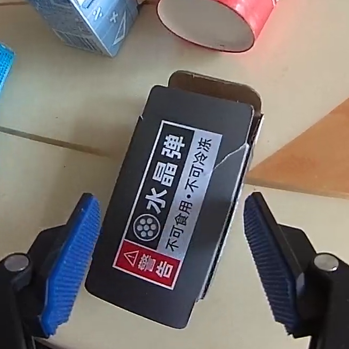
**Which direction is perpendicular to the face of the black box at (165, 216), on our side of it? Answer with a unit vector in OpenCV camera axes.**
[-0.20, -0.10, -0.97]

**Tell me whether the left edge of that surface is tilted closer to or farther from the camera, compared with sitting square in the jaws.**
farther

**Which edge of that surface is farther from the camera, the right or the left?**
left

